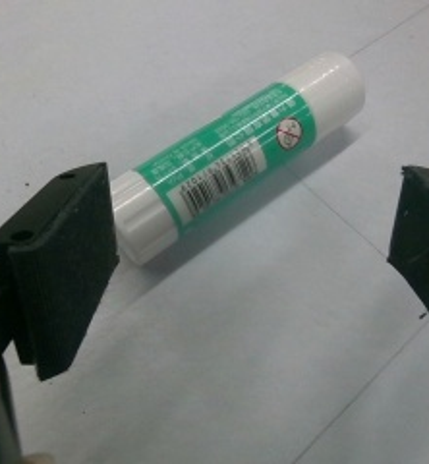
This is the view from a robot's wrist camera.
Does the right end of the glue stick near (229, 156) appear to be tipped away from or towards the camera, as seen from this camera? Away from the camera.
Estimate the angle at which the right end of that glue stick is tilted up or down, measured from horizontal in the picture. 34° up.
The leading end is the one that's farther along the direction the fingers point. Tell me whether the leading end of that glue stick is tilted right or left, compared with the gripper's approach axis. Right.
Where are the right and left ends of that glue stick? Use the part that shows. (357, 70) and (110, 236)
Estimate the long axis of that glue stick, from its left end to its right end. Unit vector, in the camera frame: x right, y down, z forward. [0.77, -0.57, 0.28]
